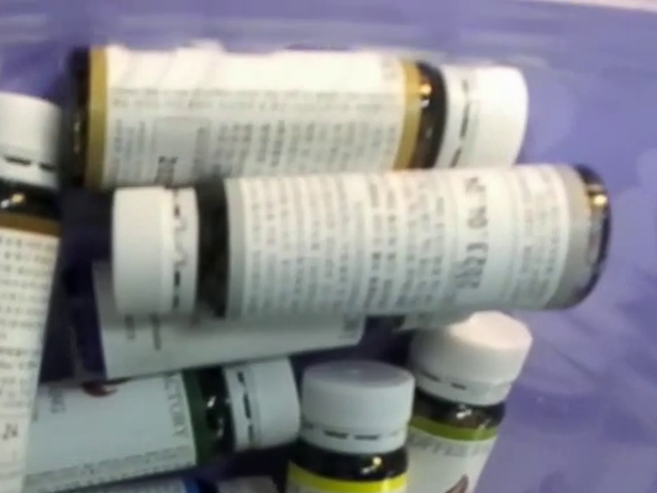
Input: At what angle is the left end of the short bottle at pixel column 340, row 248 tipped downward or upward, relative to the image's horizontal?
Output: Down by 3 degrees.
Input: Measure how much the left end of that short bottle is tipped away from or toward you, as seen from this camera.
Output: Toward by 15 degrees.
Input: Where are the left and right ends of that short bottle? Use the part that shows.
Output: column 112, row 259 and column 608, row 235
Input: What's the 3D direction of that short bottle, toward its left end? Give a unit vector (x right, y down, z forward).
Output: (-0.97, 0.02, -0.23)
